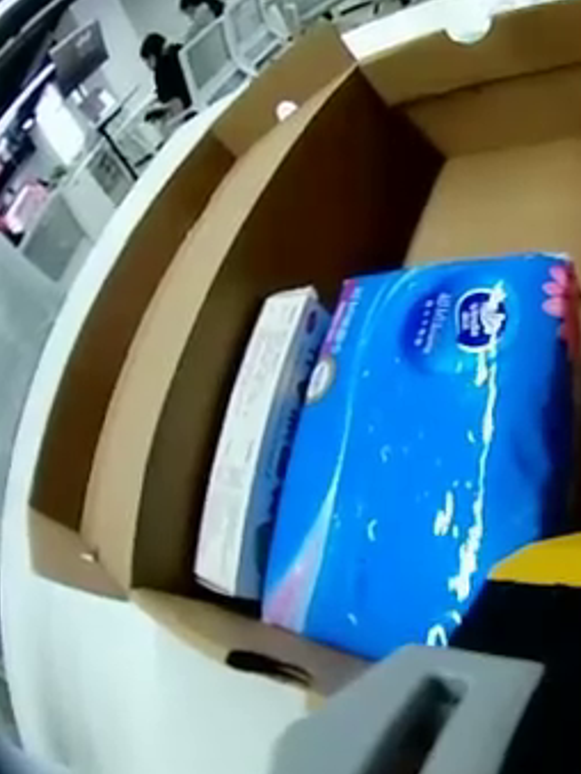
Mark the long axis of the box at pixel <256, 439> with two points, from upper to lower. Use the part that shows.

<301, 285> and <235, 598>

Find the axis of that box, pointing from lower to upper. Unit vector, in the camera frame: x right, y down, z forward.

(0.27, -0.91, 0.31)

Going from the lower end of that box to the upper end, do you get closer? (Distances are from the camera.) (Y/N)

N

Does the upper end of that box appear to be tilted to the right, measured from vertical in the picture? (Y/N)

Y

